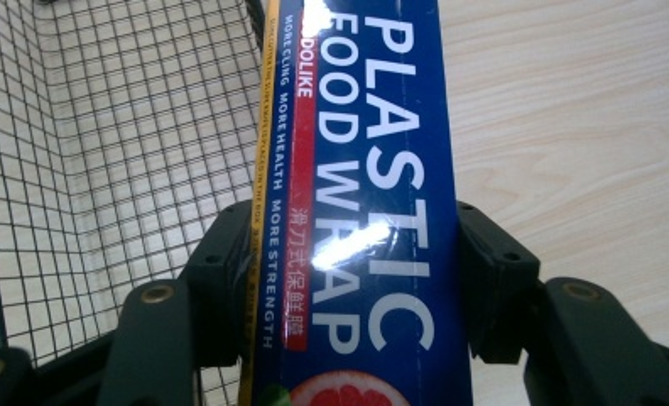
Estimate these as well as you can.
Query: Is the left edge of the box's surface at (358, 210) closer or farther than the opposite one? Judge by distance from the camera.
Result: closer
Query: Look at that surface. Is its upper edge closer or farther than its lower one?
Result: farther
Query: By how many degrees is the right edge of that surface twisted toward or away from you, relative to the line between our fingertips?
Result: away by 6 degrees
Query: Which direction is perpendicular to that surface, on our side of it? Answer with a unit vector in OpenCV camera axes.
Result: (0.17, -0.30, -0.94)
